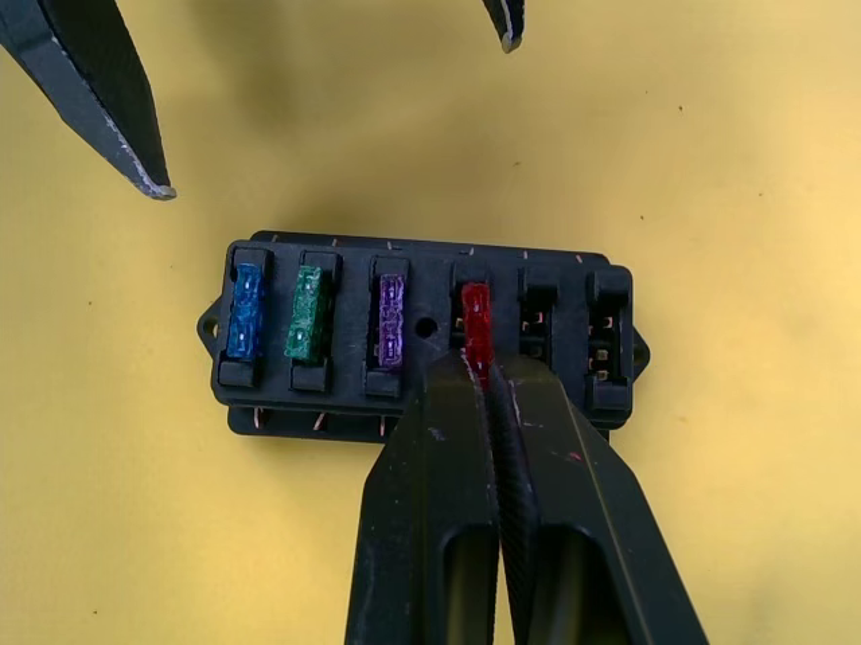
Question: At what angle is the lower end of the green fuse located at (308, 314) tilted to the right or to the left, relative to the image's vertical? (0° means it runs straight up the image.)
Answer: left by 7°

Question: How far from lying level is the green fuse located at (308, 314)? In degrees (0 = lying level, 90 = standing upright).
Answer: 1°

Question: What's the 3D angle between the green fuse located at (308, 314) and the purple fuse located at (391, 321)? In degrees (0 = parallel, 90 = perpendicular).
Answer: 5°

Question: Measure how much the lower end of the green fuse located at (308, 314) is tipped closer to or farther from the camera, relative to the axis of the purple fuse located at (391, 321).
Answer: farther by 4°

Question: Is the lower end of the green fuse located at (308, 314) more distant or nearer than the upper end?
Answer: nearer

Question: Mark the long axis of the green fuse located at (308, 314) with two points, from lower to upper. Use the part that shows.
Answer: (303, 361) and (314, 266)

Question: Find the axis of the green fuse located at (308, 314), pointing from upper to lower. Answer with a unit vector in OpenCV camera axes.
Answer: (-0.07, 0.98, -0.18)

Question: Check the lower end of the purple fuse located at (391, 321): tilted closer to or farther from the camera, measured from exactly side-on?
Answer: closer

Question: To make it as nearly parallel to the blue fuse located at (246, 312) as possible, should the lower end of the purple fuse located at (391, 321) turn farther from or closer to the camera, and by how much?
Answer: turn it farther from the camera by 3°

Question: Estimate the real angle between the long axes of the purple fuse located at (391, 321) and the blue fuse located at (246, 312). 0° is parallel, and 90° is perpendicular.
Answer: 3°

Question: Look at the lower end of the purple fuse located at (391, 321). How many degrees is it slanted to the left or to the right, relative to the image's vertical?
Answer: left by 2°

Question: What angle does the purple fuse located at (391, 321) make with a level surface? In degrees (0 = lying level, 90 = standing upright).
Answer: 5°

